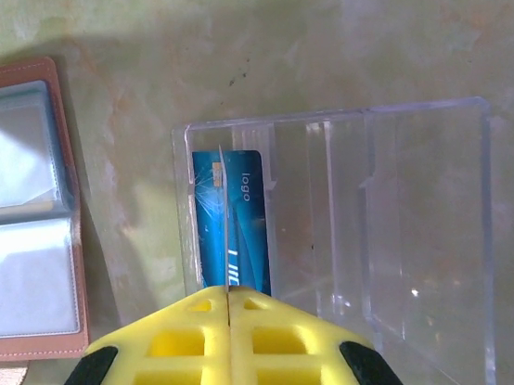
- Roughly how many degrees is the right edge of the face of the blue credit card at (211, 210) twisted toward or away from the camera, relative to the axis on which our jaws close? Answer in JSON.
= {"direction": "toward", "degrees": 44}
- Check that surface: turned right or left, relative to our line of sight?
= left
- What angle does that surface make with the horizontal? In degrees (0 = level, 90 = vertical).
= 36 degrees
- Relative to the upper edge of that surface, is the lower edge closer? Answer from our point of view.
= no
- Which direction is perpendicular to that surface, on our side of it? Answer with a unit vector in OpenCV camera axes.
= (-0.63, 0.17, -0.76)
